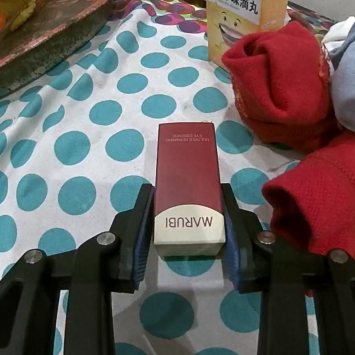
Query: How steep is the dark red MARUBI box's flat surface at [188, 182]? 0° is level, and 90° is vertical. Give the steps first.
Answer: Normal (right, down, forward): (-0.06, -0.44, -0.90)
Up: (-0.03, -0.46, -0.89)
Result: 2°
